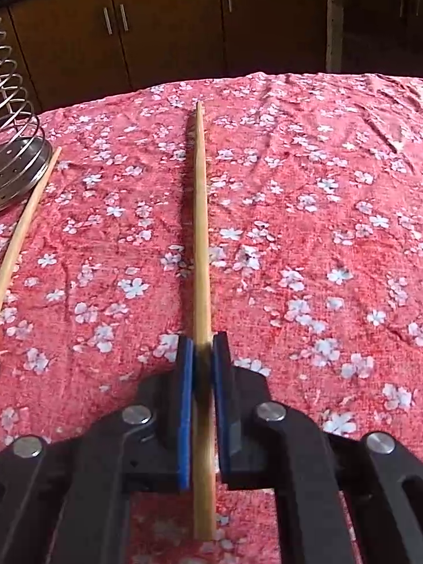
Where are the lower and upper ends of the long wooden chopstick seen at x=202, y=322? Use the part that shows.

x=205, y=540 and x=198, y=101

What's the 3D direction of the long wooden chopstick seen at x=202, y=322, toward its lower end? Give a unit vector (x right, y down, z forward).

(0.03, 0.81, -0.59)

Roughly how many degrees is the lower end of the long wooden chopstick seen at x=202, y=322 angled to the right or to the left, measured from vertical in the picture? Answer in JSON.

{"direction": "right", "degrees": 1}

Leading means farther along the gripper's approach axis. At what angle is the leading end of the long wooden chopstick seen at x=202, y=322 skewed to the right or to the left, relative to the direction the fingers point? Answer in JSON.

{"direction": "left", "degrees": 1}

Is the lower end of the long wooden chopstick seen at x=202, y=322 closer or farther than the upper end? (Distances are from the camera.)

Closer.

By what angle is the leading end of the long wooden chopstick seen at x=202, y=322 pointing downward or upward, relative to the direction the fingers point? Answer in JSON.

{"direction": "up", "degrees": 35}

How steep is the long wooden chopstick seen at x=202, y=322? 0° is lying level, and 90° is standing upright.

0°.

